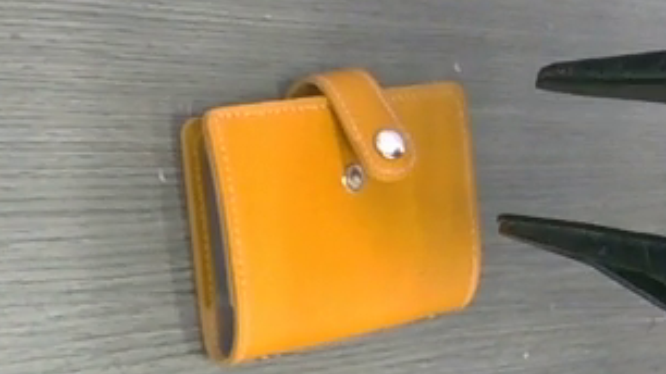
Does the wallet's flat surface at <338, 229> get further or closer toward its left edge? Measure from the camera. Closer
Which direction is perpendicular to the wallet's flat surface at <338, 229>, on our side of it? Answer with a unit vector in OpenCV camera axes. (0.68, -0.09, -0.73)
